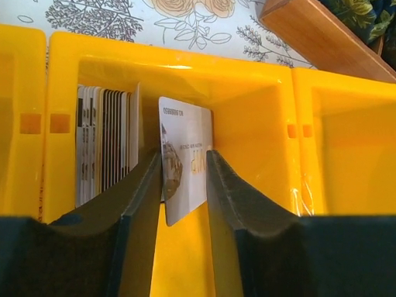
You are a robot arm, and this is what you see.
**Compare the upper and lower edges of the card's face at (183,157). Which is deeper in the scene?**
the upper edge

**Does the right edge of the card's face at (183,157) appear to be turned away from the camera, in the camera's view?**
yes

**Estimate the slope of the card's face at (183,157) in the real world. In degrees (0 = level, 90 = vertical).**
40°

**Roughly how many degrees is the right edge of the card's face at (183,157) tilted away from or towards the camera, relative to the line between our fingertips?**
away from the camera by 67°

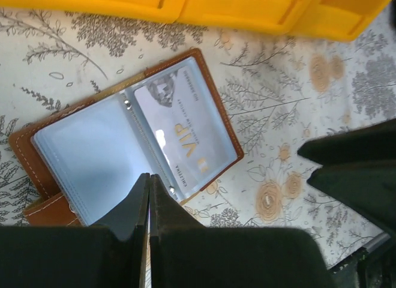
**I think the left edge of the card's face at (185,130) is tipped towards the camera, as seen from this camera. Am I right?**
yes

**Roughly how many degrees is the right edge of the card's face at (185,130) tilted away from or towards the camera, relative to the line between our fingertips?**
away from the camera by 29°

